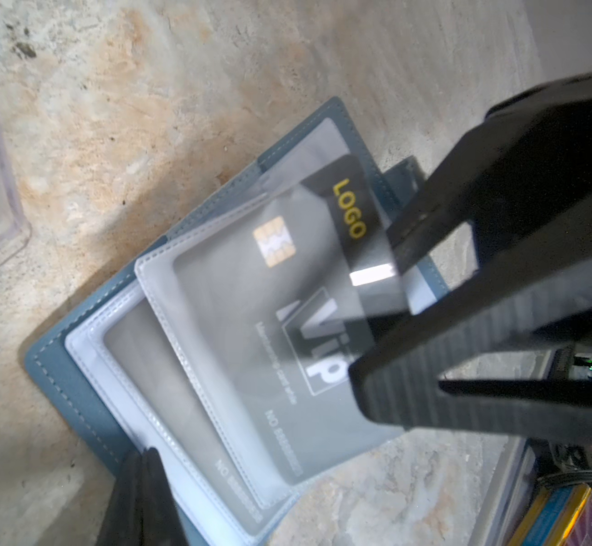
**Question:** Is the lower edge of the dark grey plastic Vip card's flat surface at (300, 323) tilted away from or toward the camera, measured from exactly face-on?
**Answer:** away from the camera

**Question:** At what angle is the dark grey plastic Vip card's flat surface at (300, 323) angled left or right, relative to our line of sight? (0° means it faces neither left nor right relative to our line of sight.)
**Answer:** right by 20 deg

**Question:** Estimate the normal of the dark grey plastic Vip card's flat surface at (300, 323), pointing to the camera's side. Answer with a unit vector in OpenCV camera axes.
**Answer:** [0.33, 0.18, -0.93]

